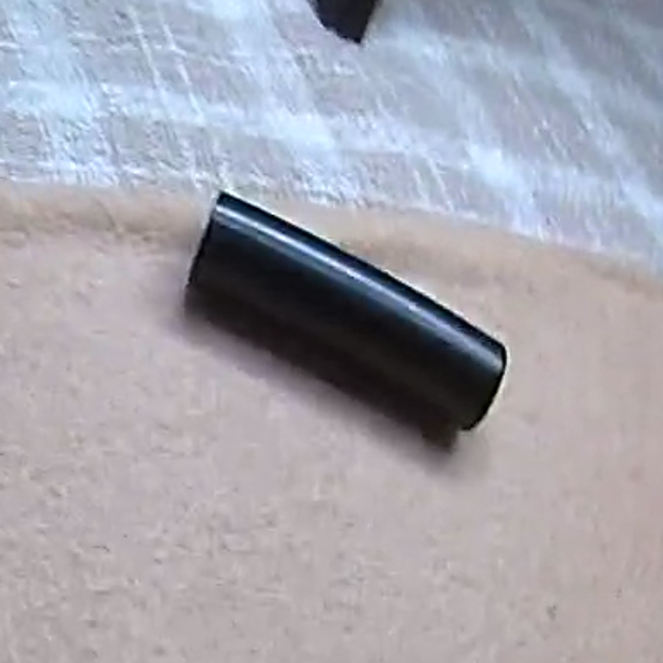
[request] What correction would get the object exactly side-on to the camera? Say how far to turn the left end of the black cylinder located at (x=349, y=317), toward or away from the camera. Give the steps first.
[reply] Ends: left (x=201, y=239); right (x=490, y=405)
Axis, right to left (right, down, forward): (-0.89, -0.44, -0.13)
Result: Turn it away from the camera by 8 degrees.
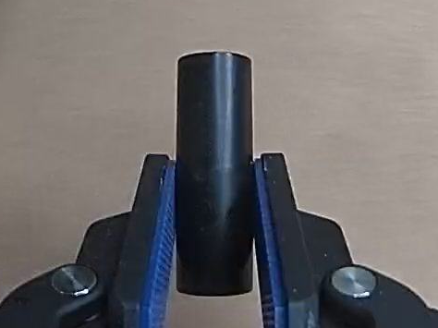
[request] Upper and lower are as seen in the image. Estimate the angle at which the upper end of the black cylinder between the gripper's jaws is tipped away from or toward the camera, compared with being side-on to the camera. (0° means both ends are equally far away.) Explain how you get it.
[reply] Ends: upper (x=210, y=51); lower (x=217, y=297)
Axis, lower to upper (right, down, forward): (-0.03, -1.00, 0.02)
Result: 0 degrees.
